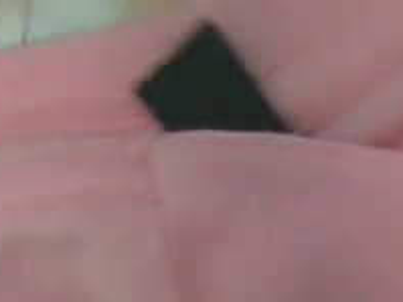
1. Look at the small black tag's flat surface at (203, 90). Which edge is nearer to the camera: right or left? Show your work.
Normal (right, down, forward): [-0.33, 0.02, -0.95]
Result: right
